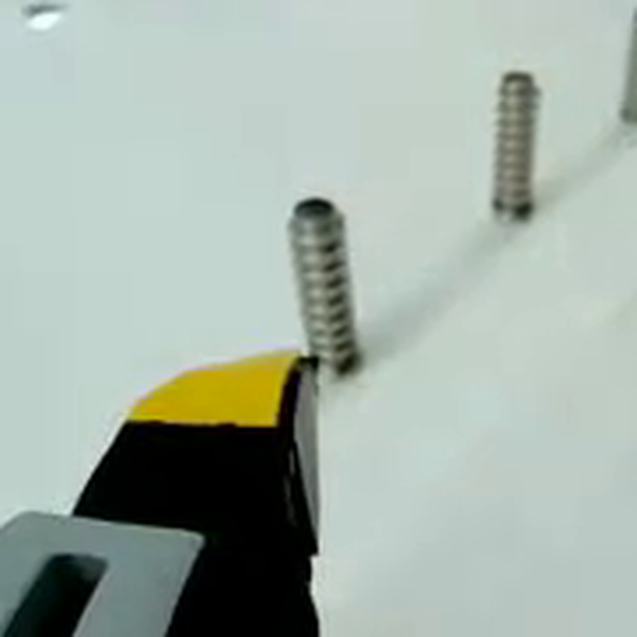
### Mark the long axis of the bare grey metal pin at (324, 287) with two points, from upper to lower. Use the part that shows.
(312, 200) and (338, 373)

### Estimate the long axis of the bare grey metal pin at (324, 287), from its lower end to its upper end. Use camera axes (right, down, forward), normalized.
x=-0.10, y=-0.72, z=-0.68

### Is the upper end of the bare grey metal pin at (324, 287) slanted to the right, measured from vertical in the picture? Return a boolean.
false

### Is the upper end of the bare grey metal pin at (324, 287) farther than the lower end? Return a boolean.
false

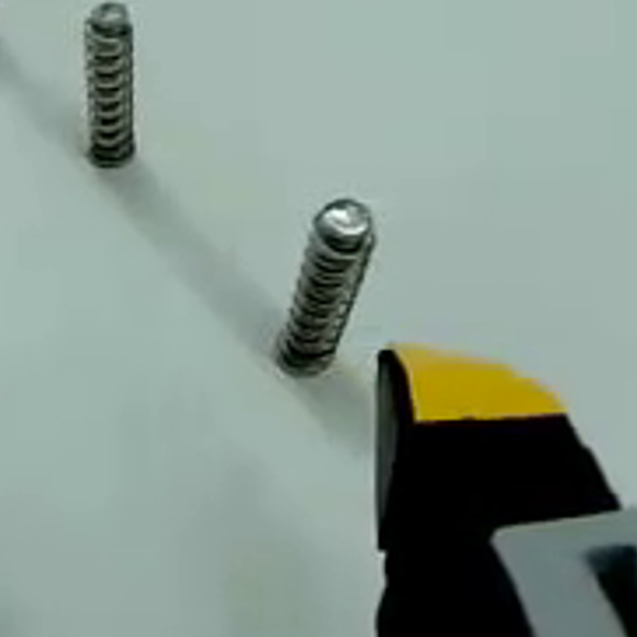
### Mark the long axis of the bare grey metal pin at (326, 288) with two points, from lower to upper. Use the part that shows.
(298, 374) and (352, 200)

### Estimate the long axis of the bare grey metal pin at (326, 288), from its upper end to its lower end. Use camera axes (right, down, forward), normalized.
x=-0.17, y=0.58, z=0.80

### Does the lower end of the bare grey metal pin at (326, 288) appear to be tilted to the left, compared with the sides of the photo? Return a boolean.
true

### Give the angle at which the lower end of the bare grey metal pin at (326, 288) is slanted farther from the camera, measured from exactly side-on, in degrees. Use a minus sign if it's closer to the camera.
51

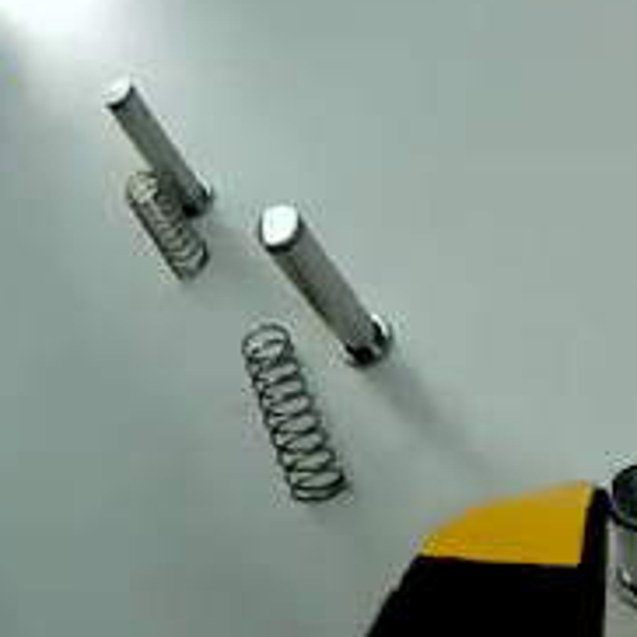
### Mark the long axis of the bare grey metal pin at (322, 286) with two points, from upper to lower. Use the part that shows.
(266, 211) and (382, 359)

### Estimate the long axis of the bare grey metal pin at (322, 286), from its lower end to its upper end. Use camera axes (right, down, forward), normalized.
x=-0.41, y=-0.47, z=-0.78

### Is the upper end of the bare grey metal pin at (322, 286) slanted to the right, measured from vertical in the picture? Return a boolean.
false

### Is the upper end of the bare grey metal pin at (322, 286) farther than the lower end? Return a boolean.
false

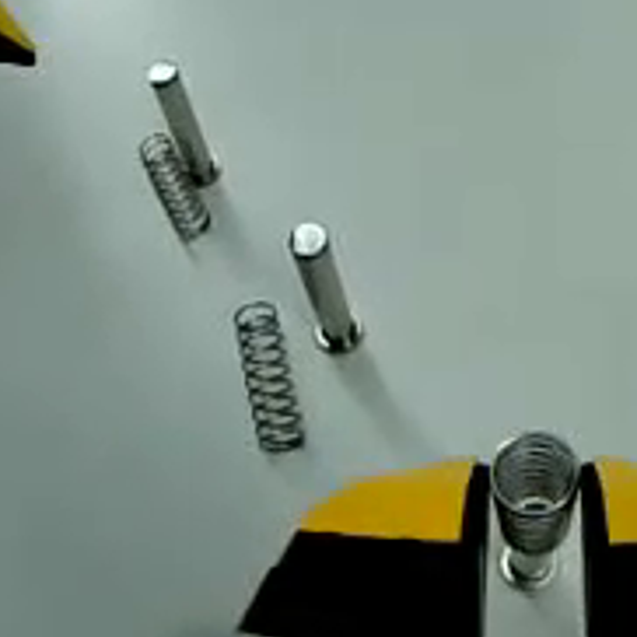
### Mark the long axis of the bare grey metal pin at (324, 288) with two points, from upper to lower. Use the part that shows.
(303, 224) and (346, 352)

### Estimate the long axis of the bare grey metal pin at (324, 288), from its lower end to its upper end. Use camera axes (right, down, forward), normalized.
x=-0.18, y=-0.50, z=-0.85

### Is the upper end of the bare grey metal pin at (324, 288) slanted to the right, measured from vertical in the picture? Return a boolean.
false

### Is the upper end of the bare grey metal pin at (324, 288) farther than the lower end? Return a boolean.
false

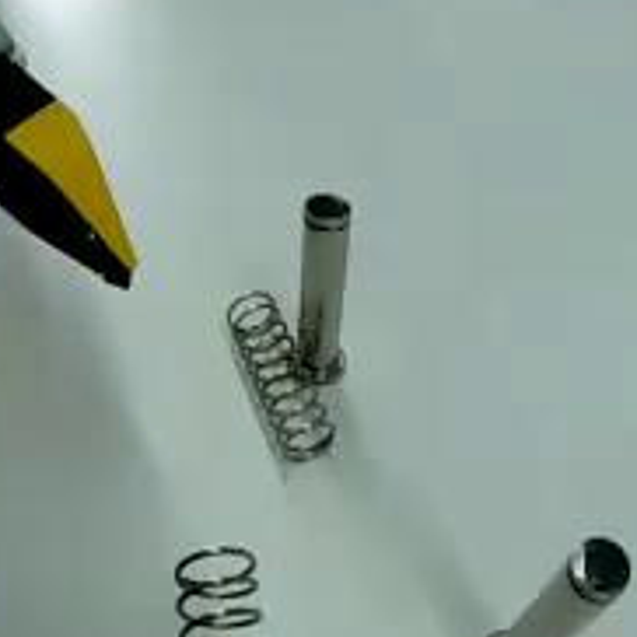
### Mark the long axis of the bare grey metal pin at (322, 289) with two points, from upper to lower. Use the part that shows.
(329, 194) and (315, 383)

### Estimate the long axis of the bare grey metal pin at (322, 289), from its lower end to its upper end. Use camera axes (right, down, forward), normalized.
x=0.05, y=-0.68, z=-0.73

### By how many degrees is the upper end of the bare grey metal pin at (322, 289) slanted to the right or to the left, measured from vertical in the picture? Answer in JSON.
{"direction": "right", "degrees": 4}

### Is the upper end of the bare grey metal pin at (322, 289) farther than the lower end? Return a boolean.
false

